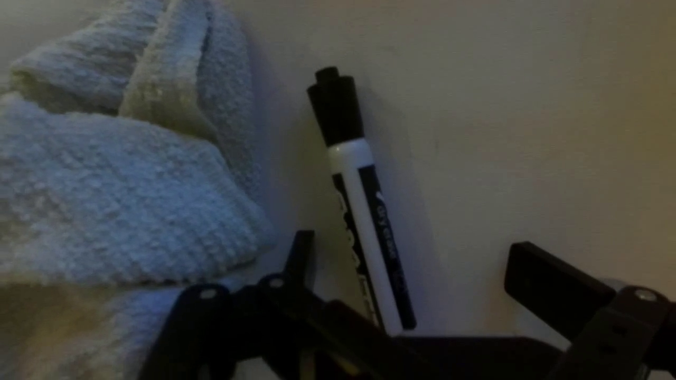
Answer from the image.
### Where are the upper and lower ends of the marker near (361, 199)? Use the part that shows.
(326, 67) and (397, 335)

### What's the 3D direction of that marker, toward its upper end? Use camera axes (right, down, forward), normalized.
(-0.26, -0.97, -0.03)

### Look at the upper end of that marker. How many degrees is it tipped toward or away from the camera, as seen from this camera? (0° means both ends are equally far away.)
5 degrees toward the camera

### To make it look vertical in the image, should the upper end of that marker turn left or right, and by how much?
Turn it 15 degrees right

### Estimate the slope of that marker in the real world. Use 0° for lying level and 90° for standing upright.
0 degrees

